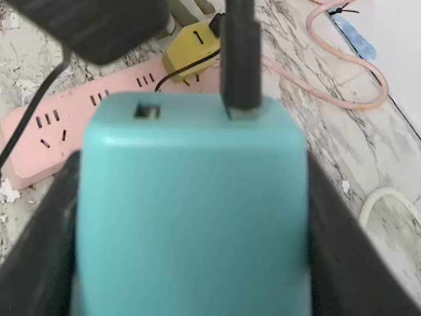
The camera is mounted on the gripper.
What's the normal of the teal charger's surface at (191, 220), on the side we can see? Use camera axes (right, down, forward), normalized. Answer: [0.09, 0.33, -0.94]
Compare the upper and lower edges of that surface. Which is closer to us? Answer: The upper edge
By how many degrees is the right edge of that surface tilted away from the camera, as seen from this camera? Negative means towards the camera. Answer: 3
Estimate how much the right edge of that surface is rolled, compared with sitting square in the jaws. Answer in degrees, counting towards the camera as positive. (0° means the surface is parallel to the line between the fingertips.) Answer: -2
